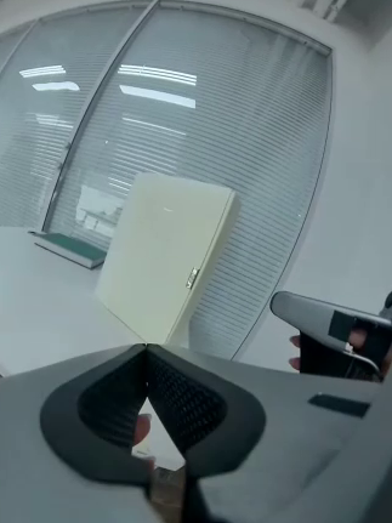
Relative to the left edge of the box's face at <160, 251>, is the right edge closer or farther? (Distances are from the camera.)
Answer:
Closer
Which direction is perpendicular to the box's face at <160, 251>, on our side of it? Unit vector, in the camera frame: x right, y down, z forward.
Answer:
x=-0.39, y=-0.06, z=-0.92
